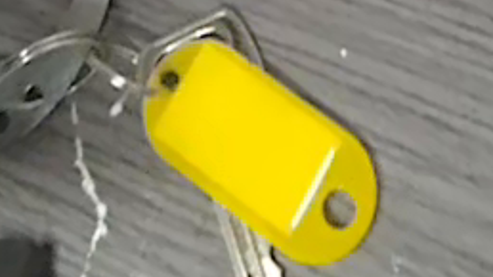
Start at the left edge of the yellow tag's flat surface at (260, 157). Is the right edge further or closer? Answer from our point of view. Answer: closer
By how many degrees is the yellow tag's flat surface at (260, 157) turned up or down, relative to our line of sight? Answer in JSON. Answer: {"direction": "up", "degrees": 5}
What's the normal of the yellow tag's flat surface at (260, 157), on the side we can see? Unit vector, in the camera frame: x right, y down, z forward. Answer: (-0.23, -0.10, -0.97)
